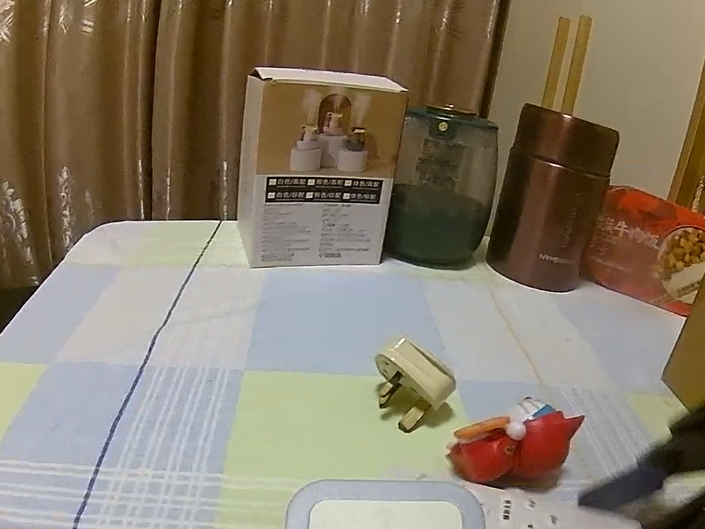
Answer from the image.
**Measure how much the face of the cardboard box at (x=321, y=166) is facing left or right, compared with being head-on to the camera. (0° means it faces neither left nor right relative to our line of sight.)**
Right by 13°.

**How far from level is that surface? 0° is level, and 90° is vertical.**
90°.

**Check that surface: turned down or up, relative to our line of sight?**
Down.

